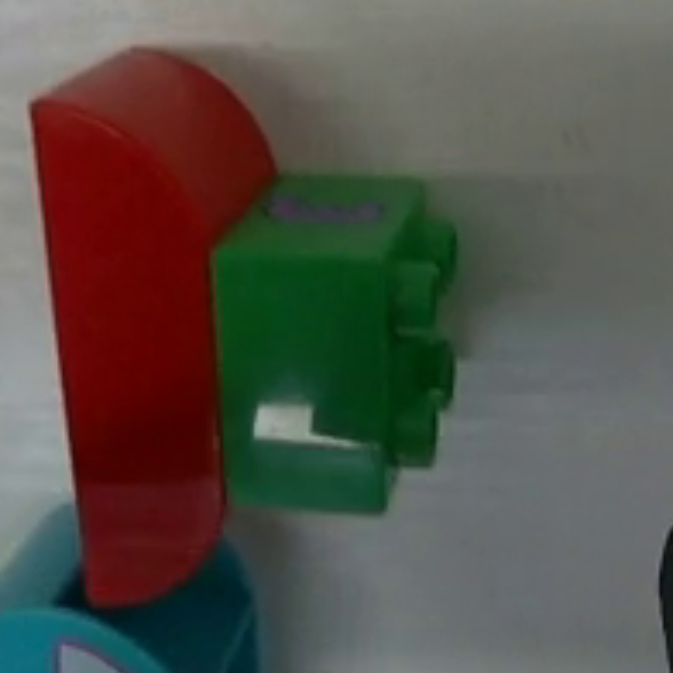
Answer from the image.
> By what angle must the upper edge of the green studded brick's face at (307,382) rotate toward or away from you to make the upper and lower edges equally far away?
turn it 24 degrees away from me
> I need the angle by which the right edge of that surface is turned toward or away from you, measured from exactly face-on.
15 degrees toward me
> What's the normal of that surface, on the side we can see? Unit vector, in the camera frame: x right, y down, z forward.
(-0.22, 0.36, -0.91)
